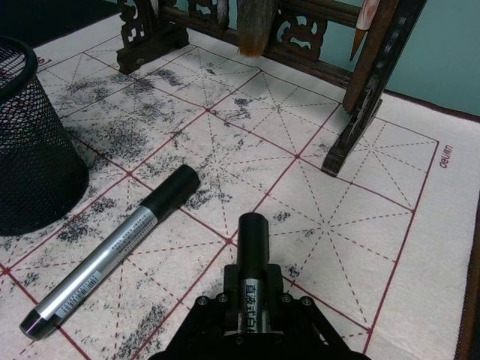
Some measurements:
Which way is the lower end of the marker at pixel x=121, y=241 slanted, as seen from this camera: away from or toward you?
Toward.
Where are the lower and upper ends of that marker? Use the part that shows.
x=27, y=336 and x=193, y=170
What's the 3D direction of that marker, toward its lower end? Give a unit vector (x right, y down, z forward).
[-0.54, 0.64, -0.54]
